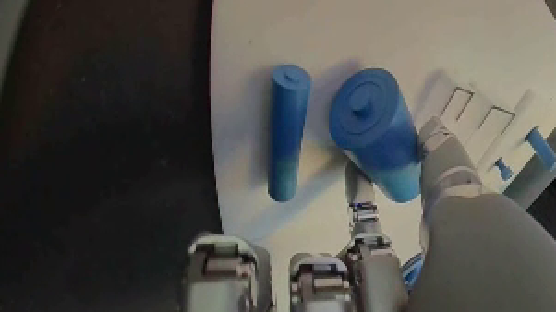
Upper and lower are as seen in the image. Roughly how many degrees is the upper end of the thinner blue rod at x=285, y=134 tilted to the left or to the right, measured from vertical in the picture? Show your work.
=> Ends: upper x=293, y=65; lower x=281, y=202
Result: 5 deg right
